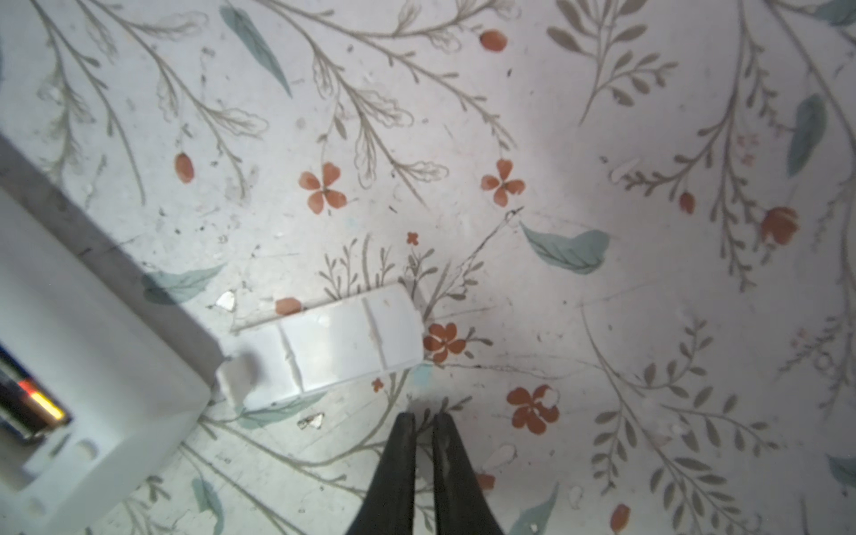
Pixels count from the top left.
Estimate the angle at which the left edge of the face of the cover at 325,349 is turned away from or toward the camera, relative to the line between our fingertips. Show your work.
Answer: Normal (right, down, forward): x=0.02, y=0.12, z=-0.99
Line between the fingertips: x=1.00, y=0.00, z=0.02
Result: 0 degrees
